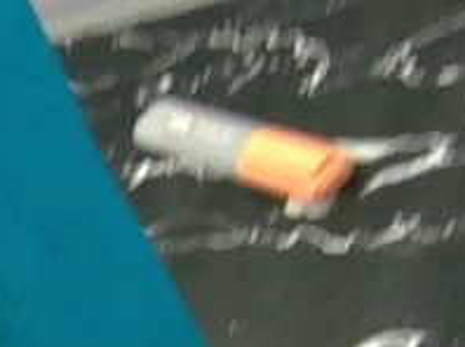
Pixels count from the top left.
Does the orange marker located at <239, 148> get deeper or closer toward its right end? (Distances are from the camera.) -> Closer
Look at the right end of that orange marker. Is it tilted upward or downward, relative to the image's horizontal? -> Downward
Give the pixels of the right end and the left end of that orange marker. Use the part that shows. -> <345, 184> and <138, 113>
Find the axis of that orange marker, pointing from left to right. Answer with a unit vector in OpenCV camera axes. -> x=0.66, y=0.30, z=-0.69
